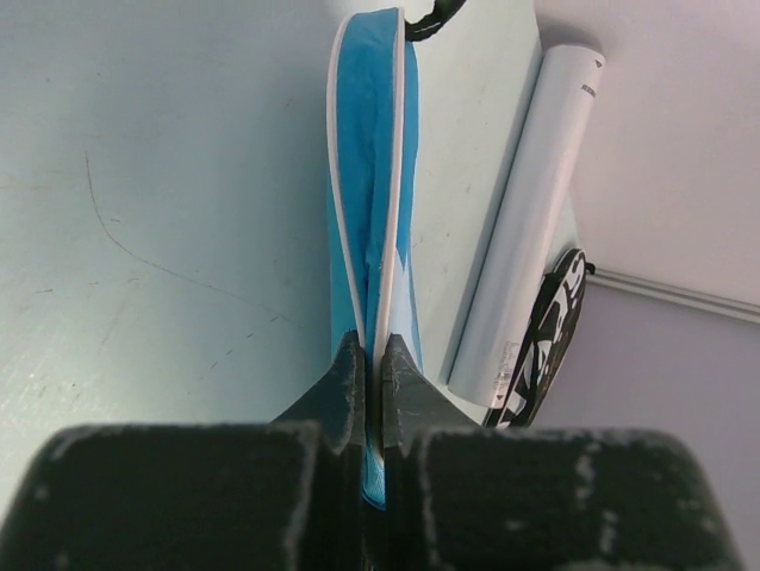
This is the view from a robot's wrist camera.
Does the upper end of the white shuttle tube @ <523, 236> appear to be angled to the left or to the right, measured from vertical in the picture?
right
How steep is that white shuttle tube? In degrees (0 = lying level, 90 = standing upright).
1°
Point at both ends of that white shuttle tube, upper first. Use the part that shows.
<578, 45> and <475, 403>
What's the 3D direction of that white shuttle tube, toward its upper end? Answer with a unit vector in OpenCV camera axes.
(0.26, -0.96, -0.07)
